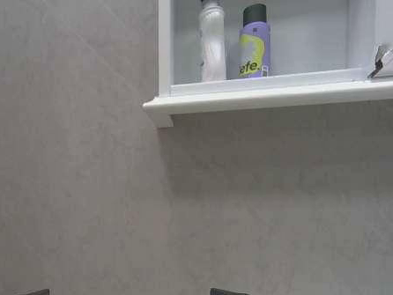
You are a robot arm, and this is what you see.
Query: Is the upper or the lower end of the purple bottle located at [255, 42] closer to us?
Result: The lower end
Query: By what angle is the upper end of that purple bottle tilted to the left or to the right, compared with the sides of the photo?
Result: 1° to the right
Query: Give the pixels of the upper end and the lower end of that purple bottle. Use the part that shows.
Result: [255, 4] and [254, 77]
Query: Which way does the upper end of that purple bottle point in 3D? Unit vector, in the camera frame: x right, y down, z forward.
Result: (0.00, -0.98, 0.19)
